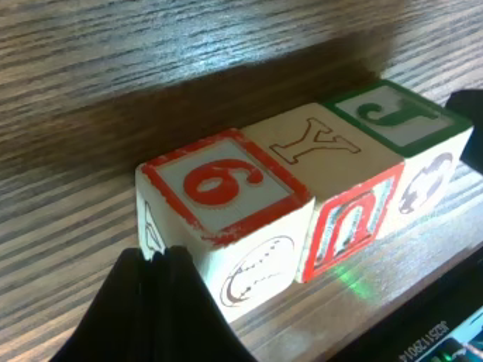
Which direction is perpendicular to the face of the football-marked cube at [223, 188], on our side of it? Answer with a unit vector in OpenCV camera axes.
x=0.10, y=-0.71, z=-0.70

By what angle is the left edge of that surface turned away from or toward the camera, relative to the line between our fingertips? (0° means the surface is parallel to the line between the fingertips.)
Away by 2°.

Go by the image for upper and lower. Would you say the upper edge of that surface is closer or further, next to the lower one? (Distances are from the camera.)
Further.

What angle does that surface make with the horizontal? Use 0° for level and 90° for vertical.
89°.

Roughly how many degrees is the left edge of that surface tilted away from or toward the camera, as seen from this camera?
Toward by 6°.

